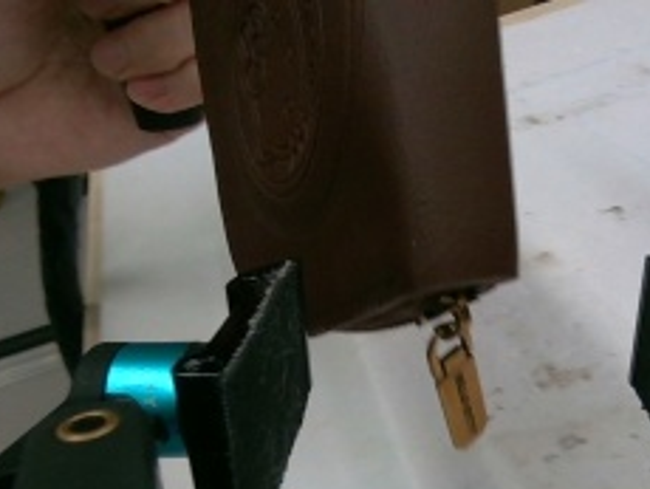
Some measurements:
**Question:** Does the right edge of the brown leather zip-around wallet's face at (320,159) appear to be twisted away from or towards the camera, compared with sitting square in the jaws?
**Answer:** Towards the camera.

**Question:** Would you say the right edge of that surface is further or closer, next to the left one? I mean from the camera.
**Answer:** Closer.

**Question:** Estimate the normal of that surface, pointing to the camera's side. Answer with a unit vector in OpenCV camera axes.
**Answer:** x=-0.84, y=0.13, z=-0.53

